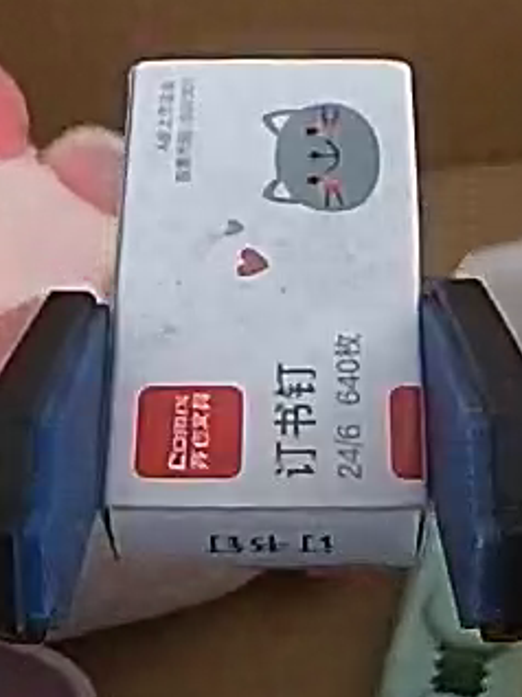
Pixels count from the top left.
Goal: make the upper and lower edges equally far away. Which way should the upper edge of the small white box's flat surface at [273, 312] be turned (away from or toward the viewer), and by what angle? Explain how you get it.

Normal (right, down, forward): (-0.03, -0.50, -0.87)
Result: turn it 31° toward the viewer

